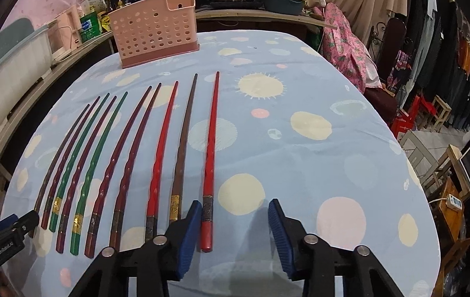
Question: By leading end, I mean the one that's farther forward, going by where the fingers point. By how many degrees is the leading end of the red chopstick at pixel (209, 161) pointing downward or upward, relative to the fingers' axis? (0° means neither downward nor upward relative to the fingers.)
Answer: up by 38°

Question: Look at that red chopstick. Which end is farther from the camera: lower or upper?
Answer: upper

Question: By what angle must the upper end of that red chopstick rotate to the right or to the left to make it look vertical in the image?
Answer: turn it left by 4°

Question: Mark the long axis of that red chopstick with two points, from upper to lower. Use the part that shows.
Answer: (218, 71) and (206, 252)

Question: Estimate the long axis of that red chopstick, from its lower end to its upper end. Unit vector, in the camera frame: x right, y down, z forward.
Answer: (-0.03, -0.76, 0.65)

